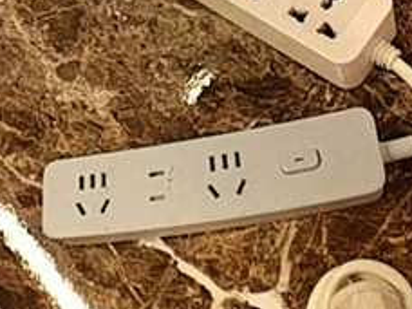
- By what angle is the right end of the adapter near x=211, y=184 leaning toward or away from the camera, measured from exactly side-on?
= 14° toward
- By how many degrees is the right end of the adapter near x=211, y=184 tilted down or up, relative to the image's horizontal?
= 9° up
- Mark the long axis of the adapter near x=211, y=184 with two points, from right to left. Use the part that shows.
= x=380, y=151 and x=40, y=207
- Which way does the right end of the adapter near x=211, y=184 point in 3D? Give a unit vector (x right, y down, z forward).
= x=0.96, y=-0.17, z=-0.23
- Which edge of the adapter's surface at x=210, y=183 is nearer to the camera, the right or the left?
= Right
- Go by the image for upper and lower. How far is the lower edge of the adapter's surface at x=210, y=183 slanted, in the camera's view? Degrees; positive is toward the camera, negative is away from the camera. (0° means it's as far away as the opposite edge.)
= 16
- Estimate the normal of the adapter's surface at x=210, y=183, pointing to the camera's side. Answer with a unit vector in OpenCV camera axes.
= x=-0.27, y=-0.30, z=-0.92
